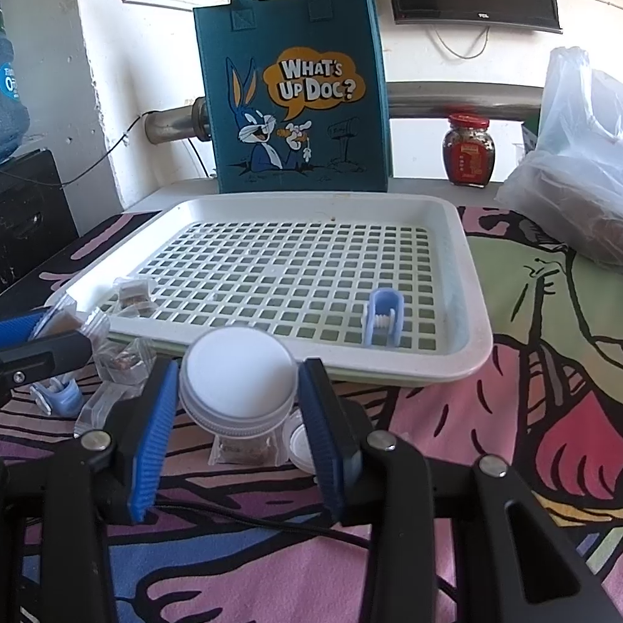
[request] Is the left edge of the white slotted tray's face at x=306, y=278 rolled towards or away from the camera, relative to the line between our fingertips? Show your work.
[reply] Normal (right, down, forward): x=-0.06, y=-0.81, z=-0.58
Line between the fingertips: x=0.98, y=-0.01, z=0.19
Result: away
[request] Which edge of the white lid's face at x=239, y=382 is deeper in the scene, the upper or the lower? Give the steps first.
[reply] Normal (right, down, forward): x=0.11, y=-0.50, z=-0.86
Result: upper
